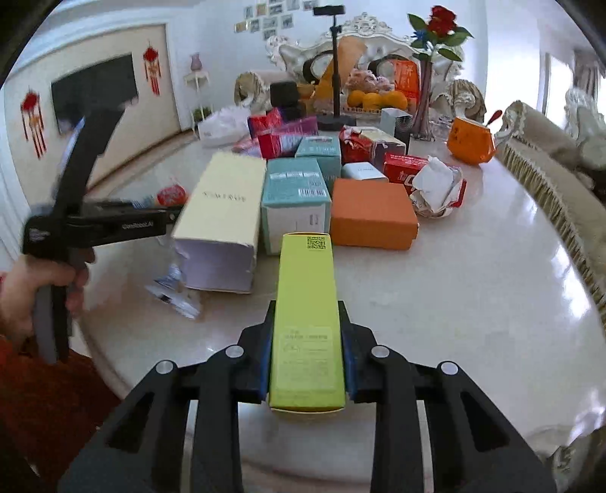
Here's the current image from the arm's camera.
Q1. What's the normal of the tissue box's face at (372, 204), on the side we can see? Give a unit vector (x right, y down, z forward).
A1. x=-0.08, y=-0.73, z=-0.67

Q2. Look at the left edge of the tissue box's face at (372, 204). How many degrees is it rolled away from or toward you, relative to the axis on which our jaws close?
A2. away by 4 degrees

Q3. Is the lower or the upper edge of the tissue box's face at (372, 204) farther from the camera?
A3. upper

